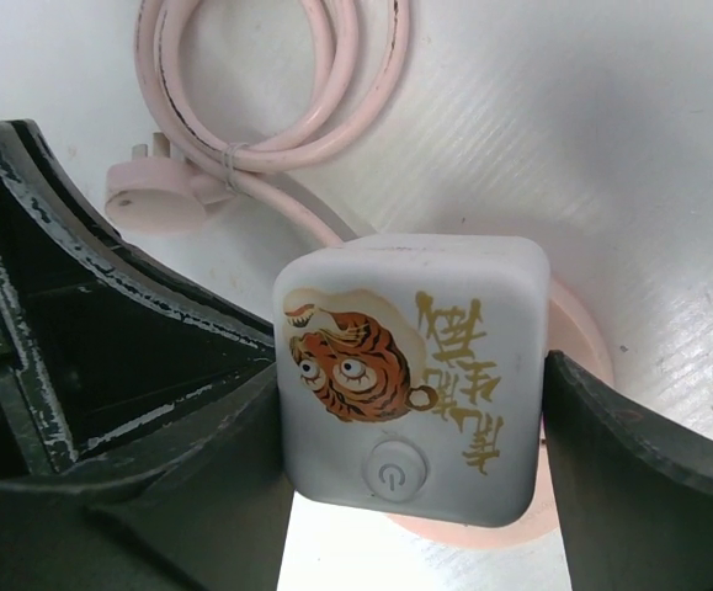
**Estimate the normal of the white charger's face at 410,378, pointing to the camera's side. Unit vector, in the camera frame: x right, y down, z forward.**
(-0.27, 0.20, -0.94)

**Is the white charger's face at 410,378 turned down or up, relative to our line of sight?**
Down

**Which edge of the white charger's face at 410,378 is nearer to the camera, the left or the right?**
The right edge

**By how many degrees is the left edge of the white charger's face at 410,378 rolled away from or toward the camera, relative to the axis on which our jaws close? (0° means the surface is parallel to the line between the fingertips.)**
Away from the camera by 7°

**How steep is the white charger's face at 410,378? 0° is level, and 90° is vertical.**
11°

